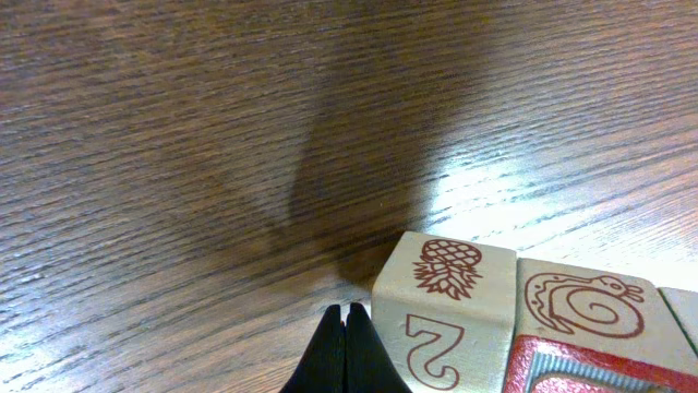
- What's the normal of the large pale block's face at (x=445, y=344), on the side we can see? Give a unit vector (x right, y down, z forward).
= x=-0.30, y=0.32, z=-0.90
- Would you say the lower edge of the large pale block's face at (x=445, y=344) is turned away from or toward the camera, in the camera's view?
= Away
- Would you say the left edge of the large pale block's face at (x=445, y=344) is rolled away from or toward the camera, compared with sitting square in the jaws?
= Away
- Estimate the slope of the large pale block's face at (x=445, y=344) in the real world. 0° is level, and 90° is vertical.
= 40°
